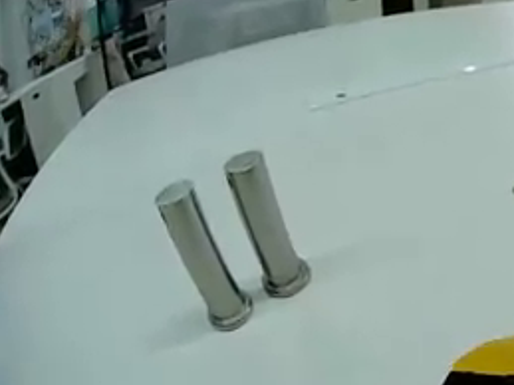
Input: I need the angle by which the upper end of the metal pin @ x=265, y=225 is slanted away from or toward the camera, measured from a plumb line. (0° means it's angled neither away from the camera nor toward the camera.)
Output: away by 1 degree
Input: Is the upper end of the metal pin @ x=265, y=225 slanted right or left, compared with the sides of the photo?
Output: left
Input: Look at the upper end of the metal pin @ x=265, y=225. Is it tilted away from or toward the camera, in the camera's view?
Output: toward
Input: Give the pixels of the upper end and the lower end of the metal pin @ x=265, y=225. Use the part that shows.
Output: x=241, y=153 and x=294, y=294
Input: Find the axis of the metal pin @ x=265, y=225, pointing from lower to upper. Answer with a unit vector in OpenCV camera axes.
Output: x=-0.30, y=-0.86, z=-0.41
